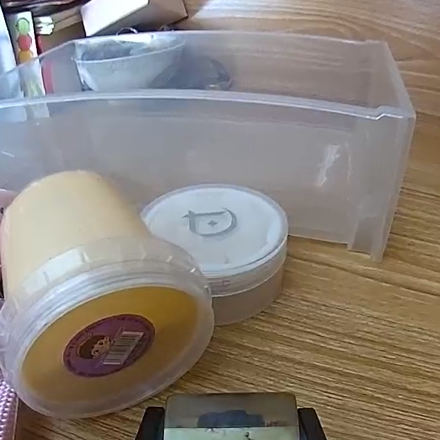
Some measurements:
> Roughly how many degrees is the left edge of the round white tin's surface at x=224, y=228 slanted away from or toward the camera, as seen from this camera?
away from the camera by 3°
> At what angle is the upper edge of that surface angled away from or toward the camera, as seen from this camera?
away from the camera by 52°
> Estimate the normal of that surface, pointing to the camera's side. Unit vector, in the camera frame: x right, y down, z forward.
x=-0.04, y=-0.80, z=-0.60
